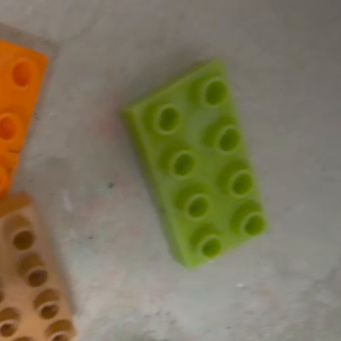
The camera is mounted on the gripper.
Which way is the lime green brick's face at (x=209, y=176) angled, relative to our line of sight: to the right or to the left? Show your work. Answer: Normal (right, down, forward): (0.51, 0.20, -0.83)
Result: to the right
